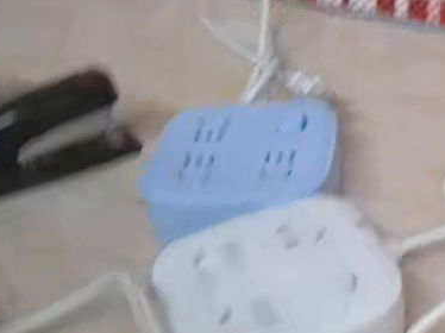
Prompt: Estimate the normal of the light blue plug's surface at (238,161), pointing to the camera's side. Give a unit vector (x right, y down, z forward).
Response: x=-0.17, y=-0.82, z=-0.54

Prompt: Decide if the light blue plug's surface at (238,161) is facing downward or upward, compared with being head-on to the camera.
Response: Upward.

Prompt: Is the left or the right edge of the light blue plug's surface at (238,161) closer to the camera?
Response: The right edge.

